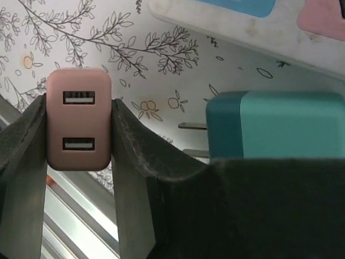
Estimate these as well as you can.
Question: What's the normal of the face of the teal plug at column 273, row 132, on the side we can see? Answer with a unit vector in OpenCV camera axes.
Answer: [-0.37, 0.20, -0.91]

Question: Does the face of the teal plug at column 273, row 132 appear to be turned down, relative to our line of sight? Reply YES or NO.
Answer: YES

